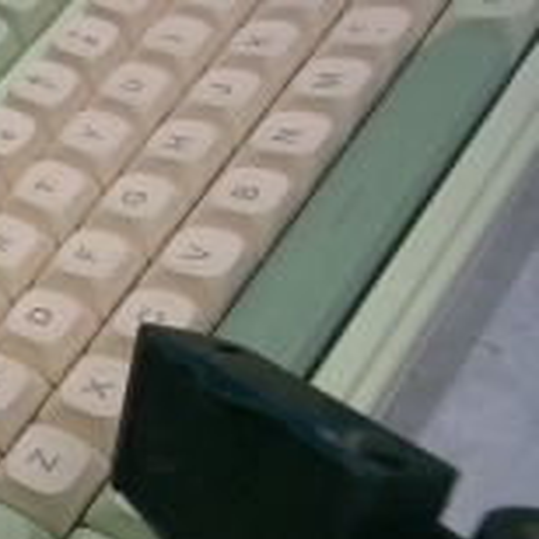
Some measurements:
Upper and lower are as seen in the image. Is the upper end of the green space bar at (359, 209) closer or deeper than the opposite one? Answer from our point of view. deeper
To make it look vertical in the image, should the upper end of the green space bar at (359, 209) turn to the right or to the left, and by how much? turn it 36° left
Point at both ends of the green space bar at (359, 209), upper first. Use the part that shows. (492, 29) and (256, 352)
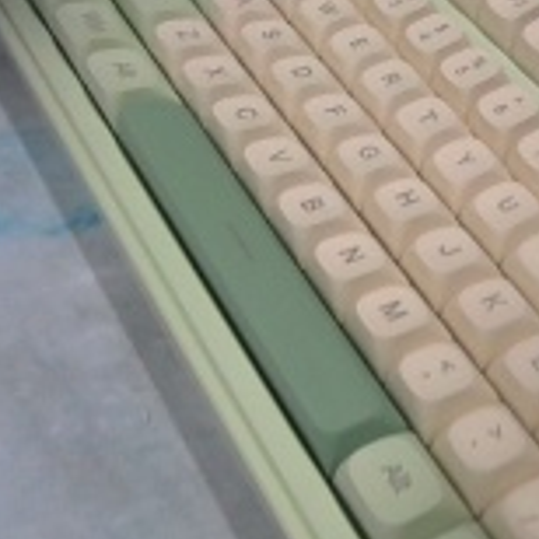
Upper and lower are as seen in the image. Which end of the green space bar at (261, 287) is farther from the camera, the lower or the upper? upper
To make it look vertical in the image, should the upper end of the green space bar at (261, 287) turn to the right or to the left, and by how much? turn it 34° right
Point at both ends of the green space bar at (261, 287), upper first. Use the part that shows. (132, 95) and (369, 450)
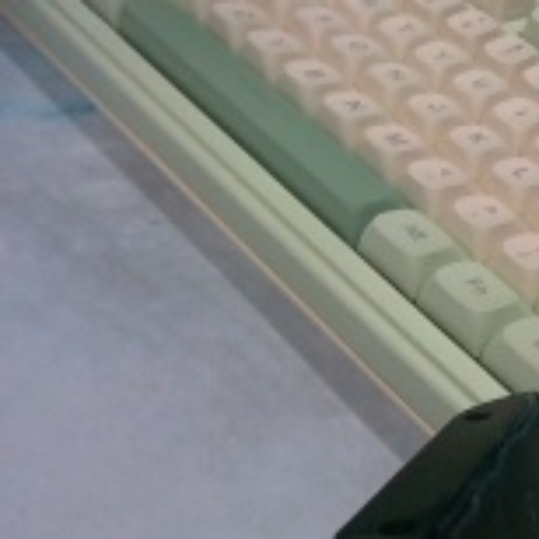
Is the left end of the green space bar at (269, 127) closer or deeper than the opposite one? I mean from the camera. deeper
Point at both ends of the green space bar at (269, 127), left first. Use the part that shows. (124, 4) and (384, 225)
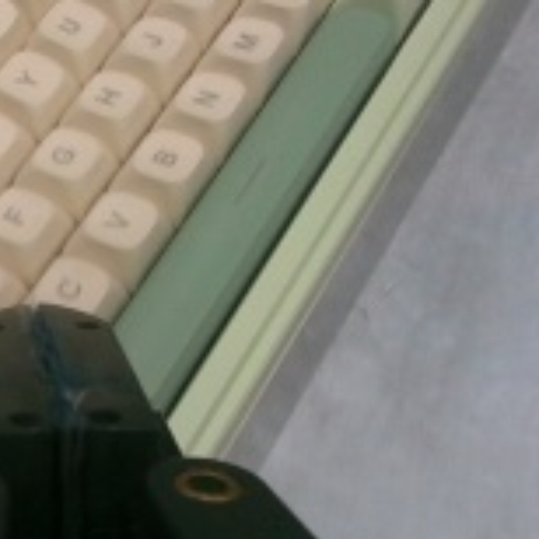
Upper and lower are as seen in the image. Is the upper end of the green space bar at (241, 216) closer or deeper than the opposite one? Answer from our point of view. deeper
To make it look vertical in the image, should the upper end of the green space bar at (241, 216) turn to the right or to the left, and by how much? turn it 34° left
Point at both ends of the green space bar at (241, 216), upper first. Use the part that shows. (380, 8) and (127, 387)
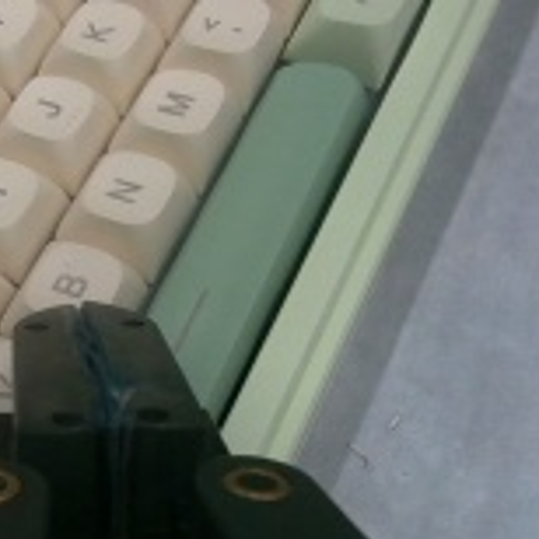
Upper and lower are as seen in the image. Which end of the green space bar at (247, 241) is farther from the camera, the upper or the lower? upper
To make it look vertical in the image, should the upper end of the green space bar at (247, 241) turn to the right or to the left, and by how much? turn it 27° left
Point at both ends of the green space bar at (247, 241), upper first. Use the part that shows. (336, 67) and (169, 393)
